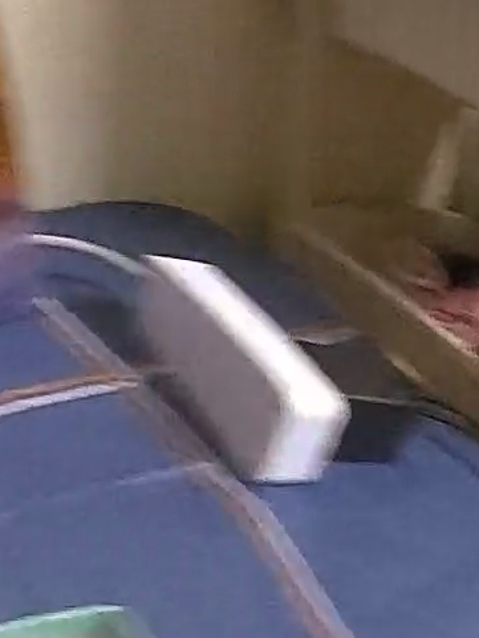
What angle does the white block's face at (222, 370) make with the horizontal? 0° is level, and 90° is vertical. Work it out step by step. Normal (right, down, forward): [-0.78, -0.02, -0.62]
Up: [0.25, -0.85, -0.46]
Result: 84°
